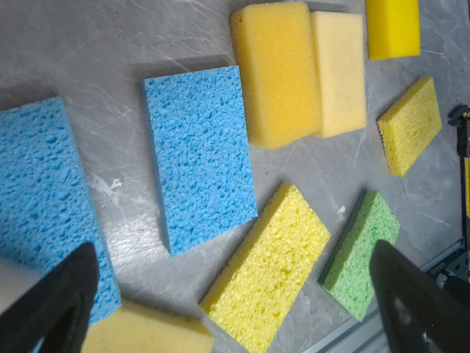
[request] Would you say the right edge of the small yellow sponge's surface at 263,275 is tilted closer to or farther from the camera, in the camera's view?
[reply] farther
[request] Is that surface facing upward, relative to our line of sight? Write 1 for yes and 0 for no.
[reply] 0
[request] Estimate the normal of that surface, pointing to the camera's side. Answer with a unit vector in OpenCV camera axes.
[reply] (0.53, 0.22, -0.82)
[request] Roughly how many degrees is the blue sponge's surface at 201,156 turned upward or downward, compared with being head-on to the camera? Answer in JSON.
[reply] {"direction": "down", "degrees": 11}
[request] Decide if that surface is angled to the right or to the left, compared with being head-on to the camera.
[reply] right
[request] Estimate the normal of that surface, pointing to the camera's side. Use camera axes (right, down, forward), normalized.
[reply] (0.52, 0.23, -0.82)
